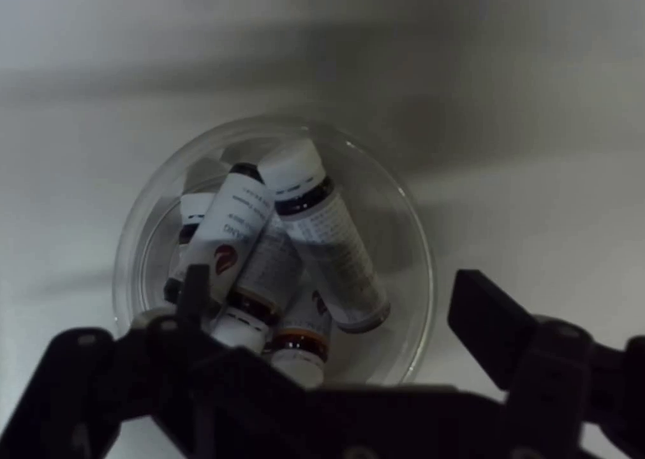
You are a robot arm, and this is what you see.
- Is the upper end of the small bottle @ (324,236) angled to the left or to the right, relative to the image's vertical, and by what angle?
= left by 26°
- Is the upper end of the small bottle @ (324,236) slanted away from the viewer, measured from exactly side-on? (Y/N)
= N
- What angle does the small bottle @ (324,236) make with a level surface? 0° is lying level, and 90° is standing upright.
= 11°
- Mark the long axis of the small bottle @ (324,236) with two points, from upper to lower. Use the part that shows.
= (279,146) and (370,329)
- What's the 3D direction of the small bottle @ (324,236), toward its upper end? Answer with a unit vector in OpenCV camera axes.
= [-0.41, -0.85, -0.32]
